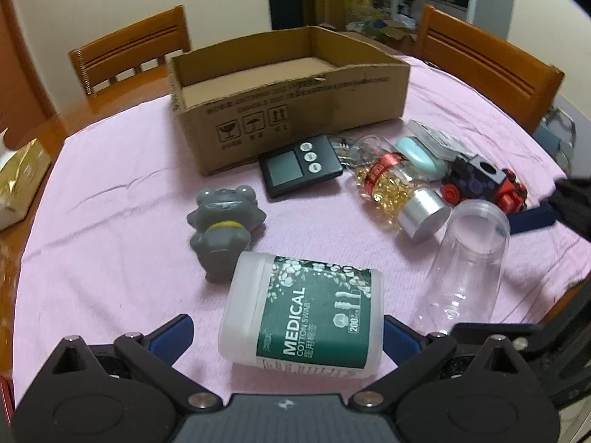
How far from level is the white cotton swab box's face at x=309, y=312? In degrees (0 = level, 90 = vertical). 6 degrees
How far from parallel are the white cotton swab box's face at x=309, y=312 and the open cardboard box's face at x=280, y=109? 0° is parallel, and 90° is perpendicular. 88 degrees
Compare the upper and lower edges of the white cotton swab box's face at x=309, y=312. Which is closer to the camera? the lower edge
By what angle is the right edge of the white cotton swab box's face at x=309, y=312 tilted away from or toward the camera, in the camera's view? 7 degrees away from the camera
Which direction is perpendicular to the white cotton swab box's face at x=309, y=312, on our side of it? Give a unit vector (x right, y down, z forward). [0.07, -0.63, -0.77]
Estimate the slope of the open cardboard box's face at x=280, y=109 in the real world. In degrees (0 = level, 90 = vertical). 90 degrees
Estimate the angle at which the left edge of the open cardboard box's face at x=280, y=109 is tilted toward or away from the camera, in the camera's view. 25 degrees toward the camera
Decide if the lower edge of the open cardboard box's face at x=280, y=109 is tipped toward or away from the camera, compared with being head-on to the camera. away from the camera
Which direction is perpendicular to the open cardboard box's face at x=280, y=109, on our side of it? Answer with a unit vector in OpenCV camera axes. [0.42, 0.70, -0.58]
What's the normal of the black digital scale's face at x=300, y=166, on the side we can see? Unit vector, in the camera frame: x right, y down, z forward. [-0.21, -0.49, -0.85]
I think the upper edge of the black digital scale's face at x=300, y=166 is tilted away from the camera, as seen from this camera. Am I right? yes
